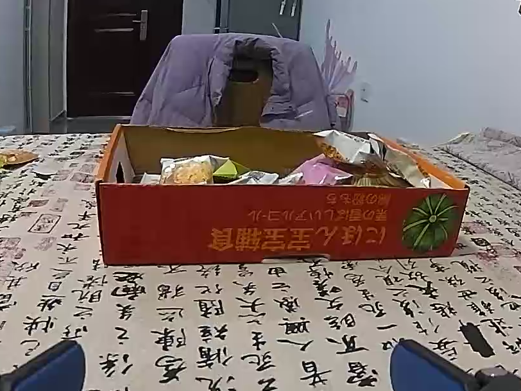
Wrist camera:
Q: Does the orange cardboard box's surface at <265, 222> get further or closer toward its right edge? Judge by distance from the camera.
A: Further.
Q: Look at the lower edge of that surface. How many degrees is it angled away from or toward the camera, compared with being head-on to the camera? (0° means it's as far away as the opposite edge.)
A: 27° away.
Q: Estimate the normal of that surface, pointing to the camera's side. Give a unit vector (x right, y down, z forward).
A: x=0.20, y=0.39, z=-0.90
